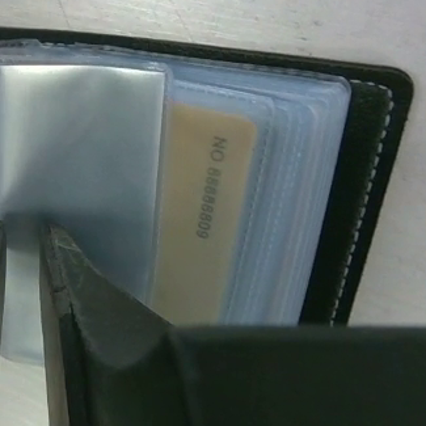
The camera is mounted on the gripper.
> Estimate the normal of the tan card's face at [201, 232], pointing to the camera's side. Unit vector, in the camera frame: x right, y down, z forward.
x=-0.13, y=0.43, z=-0.89
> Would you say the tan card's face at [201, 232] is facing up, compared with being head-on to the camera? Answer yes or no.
no
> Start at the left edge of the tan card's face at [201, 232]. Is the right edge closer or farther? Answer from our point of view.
closer
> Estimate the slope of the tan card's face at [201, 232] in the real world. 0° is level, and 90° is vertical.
2°
